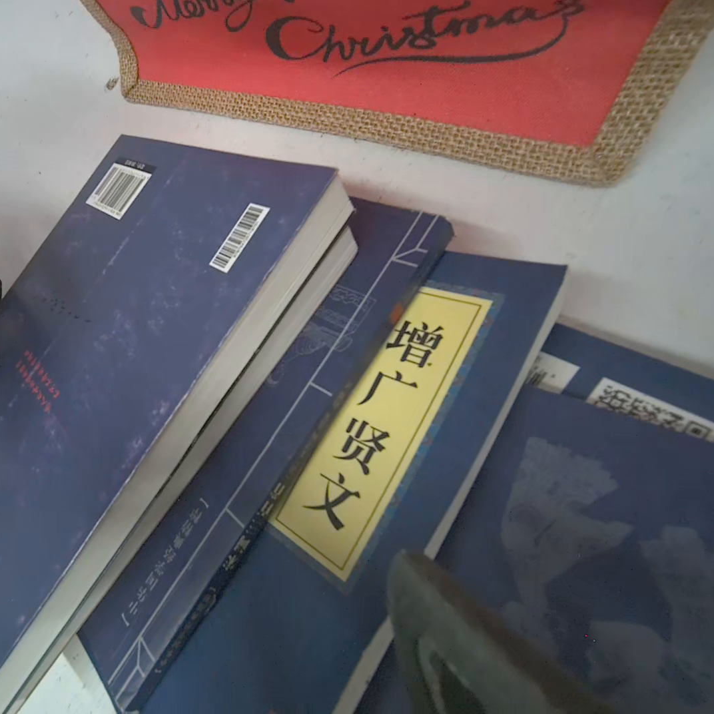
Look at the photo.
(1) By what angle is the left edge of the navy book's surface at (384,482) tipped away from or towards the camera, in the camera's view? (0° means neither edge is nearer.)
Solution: 5° away
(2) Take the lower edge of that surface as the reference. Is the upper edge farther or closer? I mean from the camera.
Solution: Farther
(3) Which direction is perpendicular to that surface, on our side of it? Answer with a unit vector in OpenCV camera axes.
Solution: [-0.13, -0.38, -0.91]
